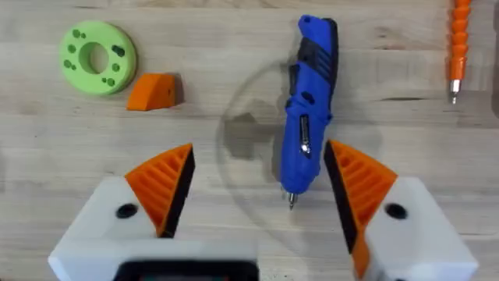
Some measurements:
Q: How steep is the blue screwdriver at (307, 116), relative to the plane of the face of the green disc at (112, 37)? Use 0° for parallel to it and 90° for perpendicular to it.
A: 3 degrees
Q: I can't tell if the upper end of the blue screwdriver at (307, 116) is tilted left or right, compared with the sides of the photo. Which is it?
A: right
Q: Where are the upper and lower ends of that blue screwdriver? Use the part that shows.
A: (325, 16) and (291, 208)
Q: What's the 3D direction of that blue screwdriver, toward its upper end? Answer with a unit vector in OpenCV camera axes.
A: [0.15, -0.98, -0.12]
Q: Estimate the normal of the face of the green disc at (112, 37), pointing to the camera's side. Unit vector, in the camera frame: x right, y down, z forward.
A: [-0.06, 0.17, -0.98]
